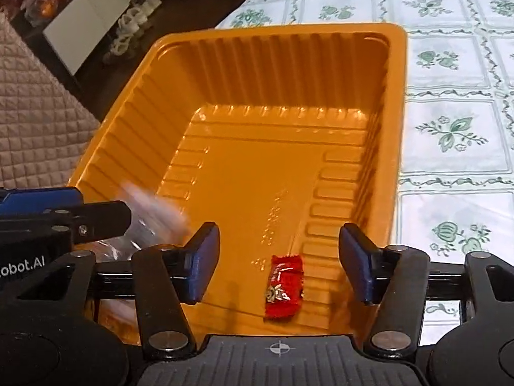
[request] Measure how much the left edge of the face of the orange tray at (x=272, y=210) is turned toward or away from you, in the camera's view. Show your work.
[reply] Normal (right, down, forward): x=-0.29, y=-0.52, z=-0.80
Result: 17° away from me
